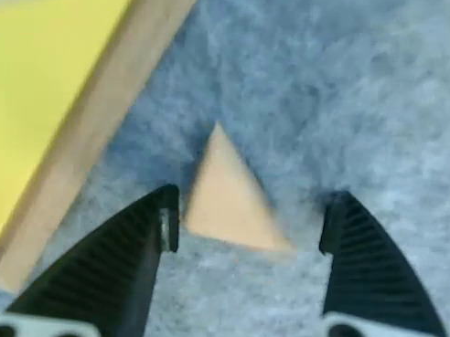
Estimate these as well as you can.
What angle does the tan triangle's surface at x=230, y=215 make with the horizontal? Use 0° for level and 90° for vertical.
4°
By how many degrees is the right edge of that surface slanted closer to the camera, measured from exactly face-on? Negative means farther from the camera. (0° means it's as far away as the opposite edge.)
1
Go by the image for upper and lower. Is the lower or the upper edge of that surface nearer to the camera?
upper
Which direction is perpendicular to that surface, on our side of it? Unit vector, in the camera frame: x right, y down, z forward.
x=-0.03, y=0.50, z=-0.87
